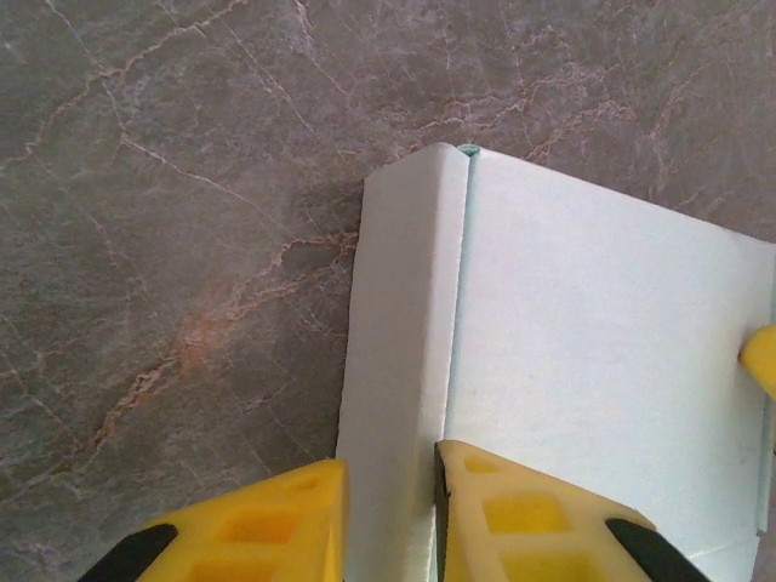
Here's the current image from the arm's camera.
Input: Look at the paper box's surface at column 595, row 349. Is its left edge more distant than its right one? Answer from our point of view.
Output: No
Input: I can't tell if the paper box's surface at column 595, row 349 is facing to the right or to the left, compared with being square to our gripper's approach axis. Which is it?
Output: To the right
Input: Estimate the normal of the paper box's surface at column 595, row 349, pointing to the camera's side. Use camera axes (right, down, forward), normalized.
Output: x=0.51, y=0.03, z=-0.86
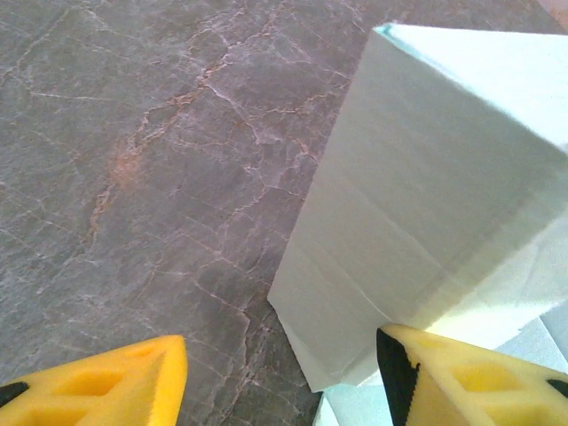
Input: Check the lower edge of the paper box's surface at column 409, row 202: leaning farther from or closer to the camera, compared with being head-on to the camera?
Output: Farther from the camera
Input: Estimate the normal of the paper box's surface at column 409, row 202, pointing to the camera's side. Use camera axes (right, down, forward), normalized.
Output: x=-0.75, y=0.34, z=-0.57
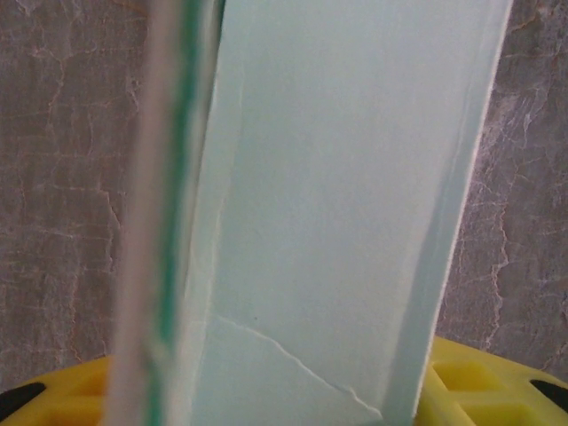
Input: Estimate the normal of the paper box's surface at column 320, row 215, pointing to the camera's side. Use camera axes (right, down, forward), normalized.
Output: x=-0.01, y=0.03, z=-1.00
